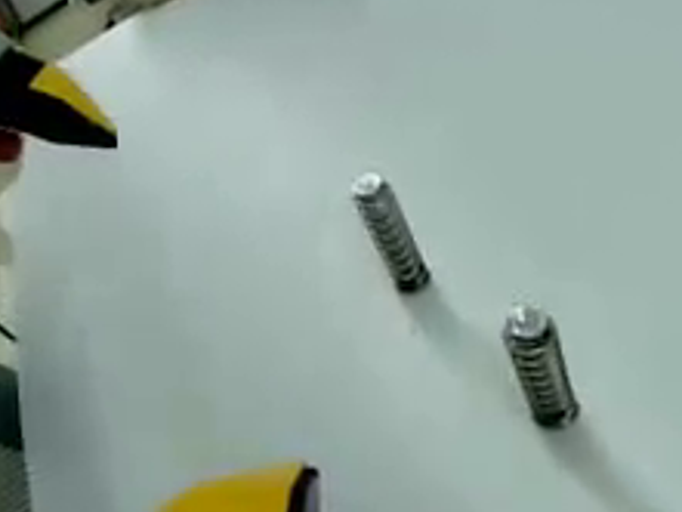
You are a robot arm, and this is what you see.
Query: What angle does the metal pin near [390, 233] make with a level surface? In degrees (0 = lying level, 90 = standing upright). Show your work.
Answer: Ends: upper [363, 176]; lower [418, 289]
Axis, lower to upper (right, down, forward): x=-0.38, y=-0.65, z=-0.66
Up: x=-0.36, y=-0.65, z=-0.67
Result: 89°
